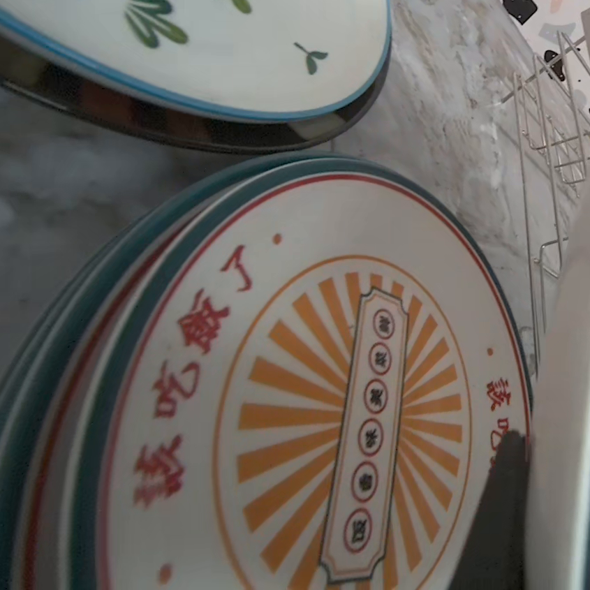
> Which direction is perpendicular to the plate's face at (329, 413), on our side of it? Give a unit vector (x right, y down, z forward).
x=0.60, y=-0.21, z=-0.77
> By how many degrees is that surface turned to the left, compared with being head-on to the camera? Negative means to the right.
-41
